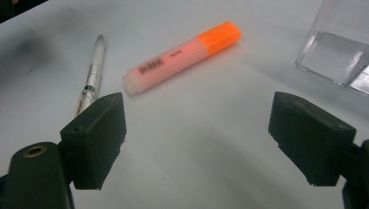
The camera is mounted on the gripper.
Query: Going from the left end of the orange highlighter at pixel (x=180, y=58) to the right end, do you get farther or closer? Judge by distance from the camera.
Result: farther
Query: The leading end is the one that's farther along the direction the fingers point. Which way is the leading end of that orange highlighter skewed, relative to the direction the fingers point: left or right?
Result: right
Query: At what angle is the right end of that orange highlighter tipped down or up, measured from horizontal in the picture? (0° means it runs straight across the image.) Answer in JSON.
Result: {"direction": "up", "degrees": 27}
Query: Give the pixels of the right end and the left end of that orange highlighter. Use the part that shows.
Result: (x=239, y=28) and (x=124, y=86)
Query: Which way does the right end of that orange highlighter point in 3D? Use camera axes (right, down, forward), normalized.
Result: (0.86, -0.48, 0.16)
